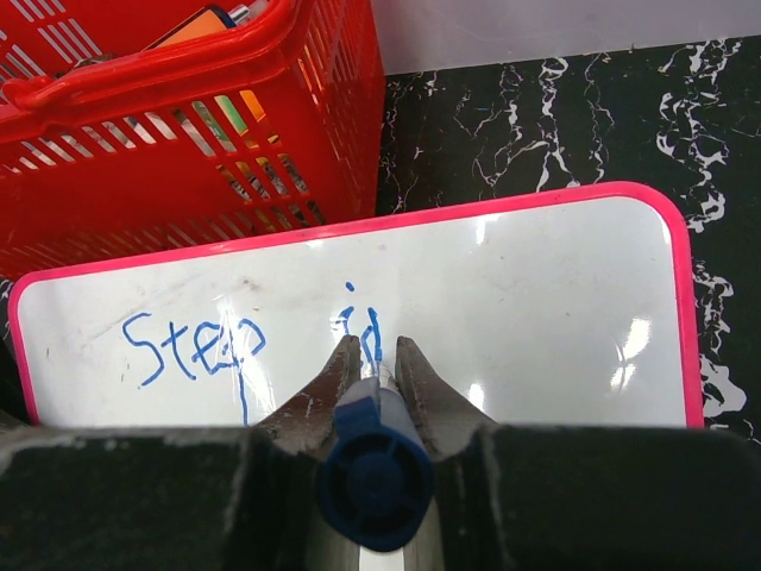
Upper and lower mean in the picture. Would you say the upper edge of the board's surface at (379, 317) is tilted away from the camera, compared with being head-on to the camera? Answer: No
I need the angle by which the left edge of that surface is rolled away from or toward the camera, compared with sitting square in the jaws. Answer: 16° away
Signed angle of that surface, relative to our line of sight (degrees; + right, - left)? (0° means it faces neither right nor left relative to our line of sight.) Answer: -17
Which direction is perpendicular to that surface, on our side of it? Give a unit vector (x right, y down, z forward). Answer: x=-0.28, y=0.09, z=-0.96
